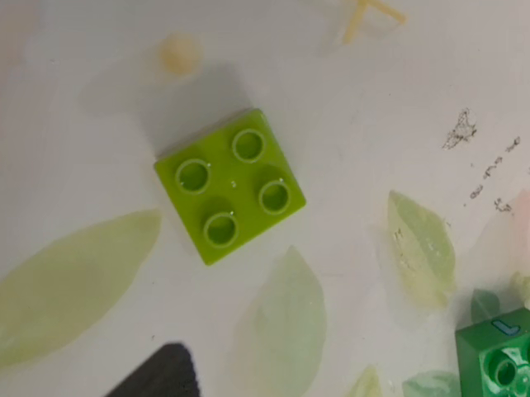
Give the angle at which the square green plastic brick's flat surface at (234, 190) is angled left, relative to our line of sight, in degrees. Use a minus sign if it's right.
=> -6
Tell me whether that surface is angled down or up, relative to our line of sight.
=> Down
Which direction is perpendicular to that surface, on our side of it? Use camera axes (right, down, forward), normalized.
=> [0.14, 0.19, -0.97]
